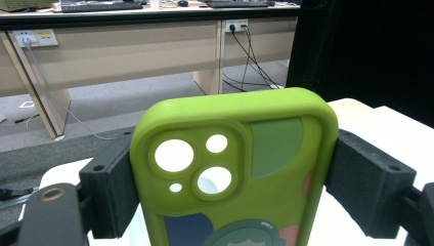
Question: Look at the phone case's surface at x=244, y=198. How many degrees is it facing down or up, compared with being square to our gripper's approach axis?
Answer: Down by 5°

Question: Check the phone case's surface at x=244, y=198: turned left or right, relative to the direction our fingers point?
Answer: Right

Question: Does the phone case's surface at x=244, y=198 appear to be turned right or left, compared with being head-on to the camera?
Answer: Right

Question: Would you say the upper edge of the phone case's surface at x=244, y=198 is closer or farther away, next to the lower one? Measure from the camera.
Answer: Closer

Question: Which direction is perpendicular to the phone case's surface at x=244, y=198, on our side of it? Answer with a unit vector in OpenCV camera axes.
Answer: [0.15, 0.37, -0.92]

